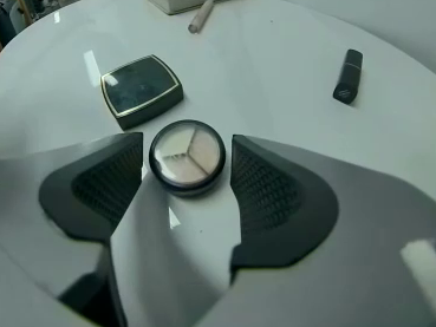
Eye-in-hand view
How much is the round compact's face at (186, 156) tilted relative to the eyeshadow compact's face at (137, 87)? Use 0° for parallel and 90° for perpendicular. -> 1°
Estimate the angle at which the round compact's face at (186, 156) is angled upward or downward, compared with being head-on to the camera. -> Up by 21°
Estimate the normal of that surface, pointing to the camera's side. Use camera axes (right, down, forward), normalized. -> (0.04, -0.32, -0.95)
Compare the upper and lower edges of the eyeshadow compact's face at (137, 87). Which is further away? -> Upper
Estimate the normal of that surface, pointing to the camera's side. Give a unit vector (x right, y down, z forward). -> (0.05, -0.34, -0.94)
